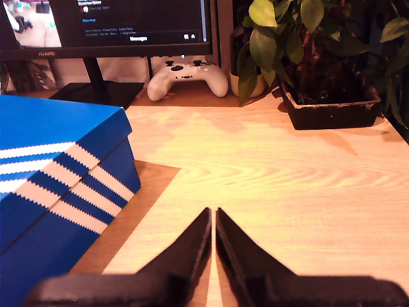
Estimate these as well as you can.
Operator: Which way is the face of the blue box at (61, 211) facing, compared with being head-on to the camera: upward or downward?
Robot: down
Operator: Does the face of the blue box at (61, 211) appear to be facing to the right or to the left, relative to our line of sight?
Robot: right
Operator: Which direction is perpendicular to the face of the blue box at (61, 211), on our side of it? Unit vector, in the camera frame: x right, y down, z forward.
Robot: x=0.93, y=0.18, z=-0.32
